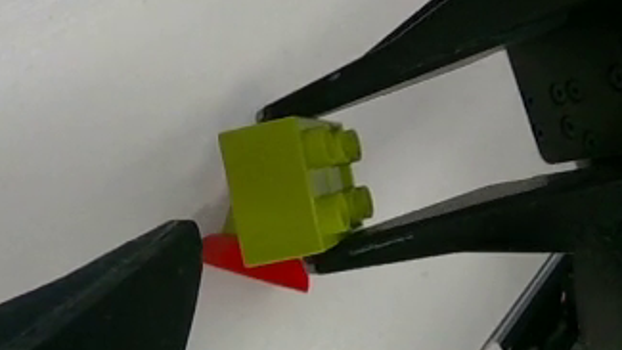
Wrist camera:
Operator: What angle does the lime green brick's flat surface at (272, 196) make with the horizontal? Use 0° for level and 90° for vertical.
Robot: 56°
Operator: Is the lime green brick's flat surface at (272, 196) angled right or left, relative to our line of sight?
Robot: left
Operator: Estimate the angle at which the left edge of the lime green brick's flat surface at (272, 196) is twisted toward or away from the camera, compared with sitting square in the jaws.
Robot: 10° away
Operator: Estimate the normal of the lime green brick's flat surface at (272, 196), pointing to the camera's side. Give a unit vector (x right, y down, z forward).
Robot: [-0.30, 0.02, -0.95]
